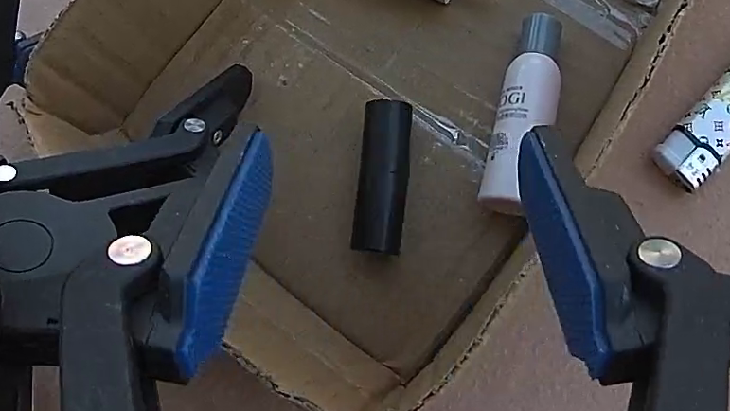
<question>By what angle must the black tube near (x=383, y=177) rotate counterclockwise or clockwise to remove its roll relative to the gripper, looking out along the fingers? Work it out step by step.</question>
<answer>Ends: upper (x=390, y=99); lower (x=376, y=255)
Axis, lower to upper (right, down, forward): (0.10, -0.99, 0.04)
Fingers: (0.04, -0.59, 0.81)
Result: Turn it counterclockwise by 6 degrees.</answer>
